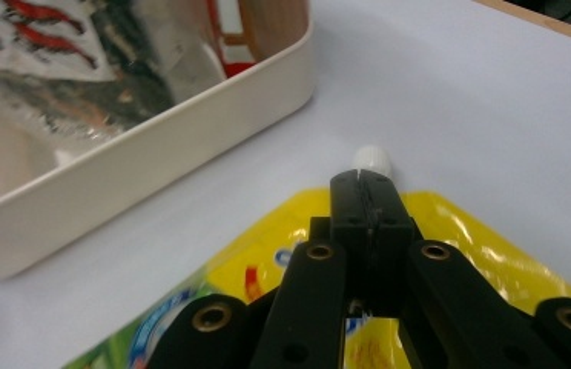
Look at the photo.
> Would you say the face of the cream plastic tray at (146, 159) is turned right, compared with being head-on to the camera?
yes
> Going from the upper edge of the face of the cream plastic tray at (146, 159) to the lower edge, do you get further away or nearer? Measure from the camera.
further away
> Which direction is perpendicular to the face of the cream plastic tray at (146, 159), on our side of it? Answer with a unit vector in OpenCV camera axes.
x=0.55, y=0.71, z=-0.45
